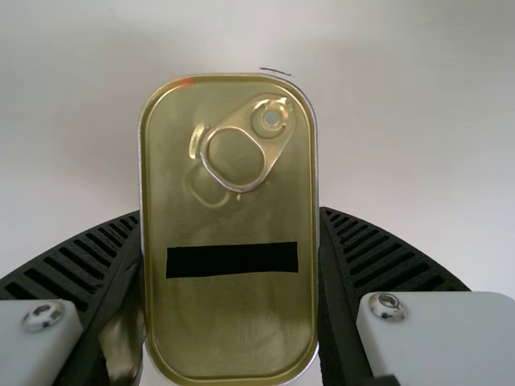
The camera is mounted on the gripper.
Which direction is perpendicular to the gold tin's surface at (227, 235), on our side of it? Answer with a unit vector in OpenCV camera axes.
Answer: [0.05, -0.01, -1.00]
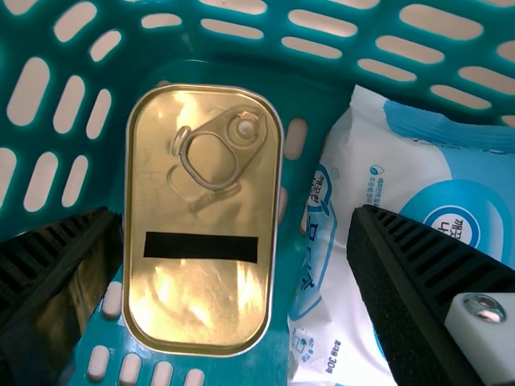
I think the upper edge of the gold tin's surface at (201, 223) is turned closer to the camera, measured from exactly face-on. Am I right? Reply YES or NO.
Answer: YES
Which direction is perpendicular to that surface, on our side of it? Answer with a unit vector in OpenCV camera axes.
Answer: [0.01, 0.09, -1.00]
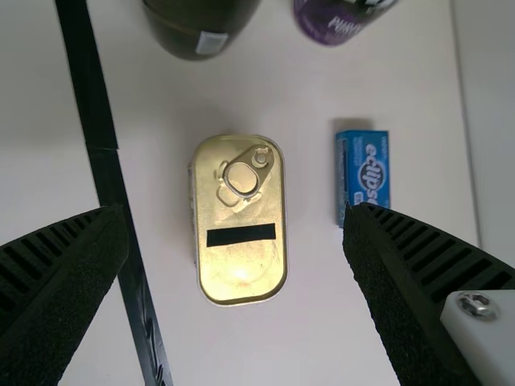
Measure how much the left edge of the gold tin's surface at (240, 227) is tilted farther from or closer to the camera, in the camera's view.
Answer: Closer by 11°
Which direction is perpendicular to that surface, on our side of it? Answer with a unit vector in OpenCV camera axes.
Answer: [0.24, 0.04, -0.97]
